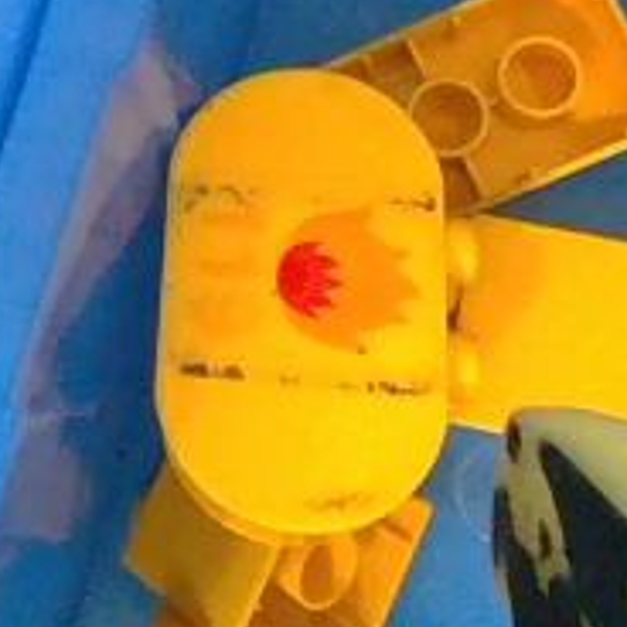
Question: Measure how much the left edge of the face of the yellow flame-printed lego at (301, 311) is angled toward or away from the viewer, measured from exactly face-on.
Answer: toward the viewer by 5°

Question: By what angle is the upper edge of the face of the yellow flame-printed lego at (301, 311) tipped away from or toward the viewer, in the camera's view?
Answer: away from the viewer by 8°

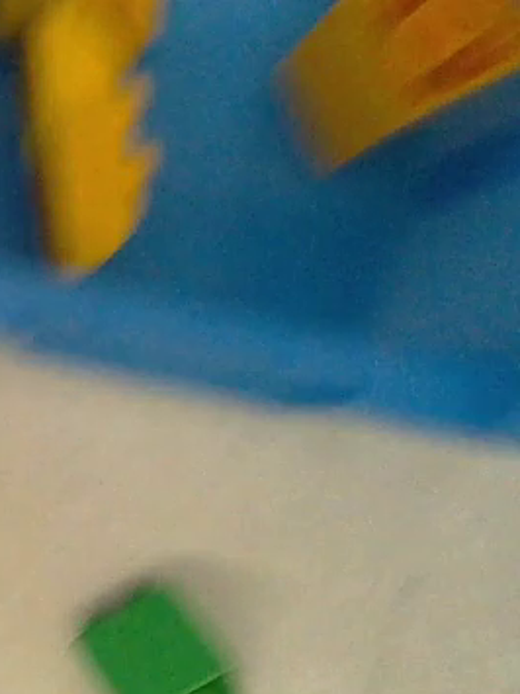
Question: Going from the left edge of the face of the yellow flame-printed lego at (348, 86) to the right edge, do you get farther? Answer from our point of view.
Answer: no

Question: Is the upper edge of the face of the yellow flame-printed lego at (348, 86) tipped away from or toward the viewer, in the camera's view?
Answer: toward the viewer

